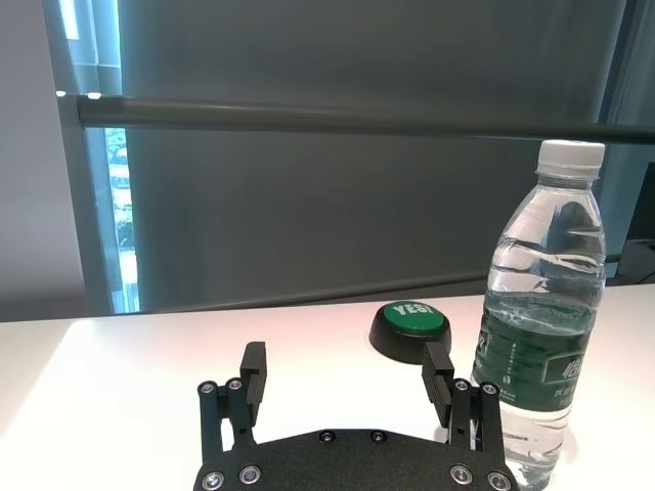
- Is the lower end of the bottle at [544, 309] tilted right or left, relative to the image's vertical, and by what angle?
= 8° left
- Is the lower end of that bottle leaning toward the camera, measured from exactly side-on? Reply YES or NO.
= NO
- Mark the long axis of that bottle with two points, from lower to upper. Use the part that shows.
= [520, 487] and [566, 140]
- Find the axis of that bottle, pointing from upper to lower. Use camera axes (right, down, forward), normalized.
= x=-0.02, y=0.98, z=0.19
